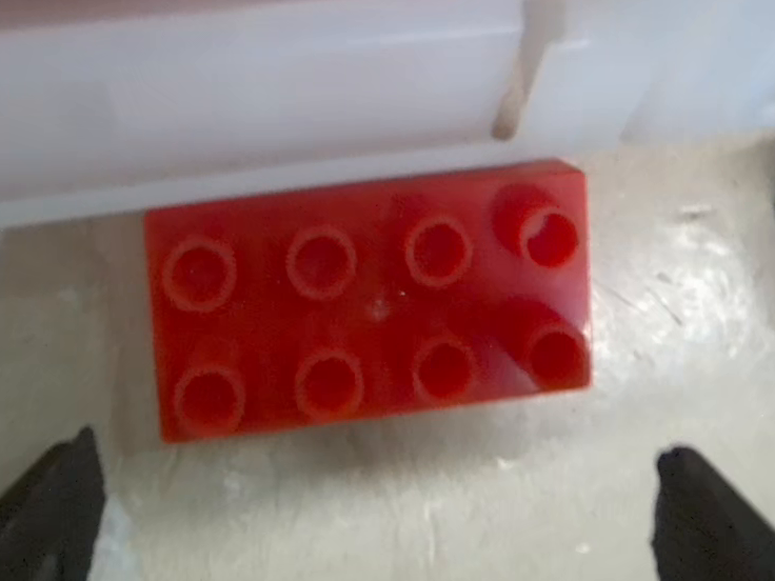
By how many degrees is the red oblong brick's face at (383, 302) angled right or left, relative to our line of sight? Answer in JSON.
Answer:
{"direction": "right", "degrees": 7}
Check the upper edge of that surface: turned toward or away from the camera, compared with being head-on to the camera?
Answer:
toward
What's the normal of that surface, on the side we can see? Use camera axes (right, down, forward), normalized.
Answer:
x=0.12, y=0.22, z=-0.97
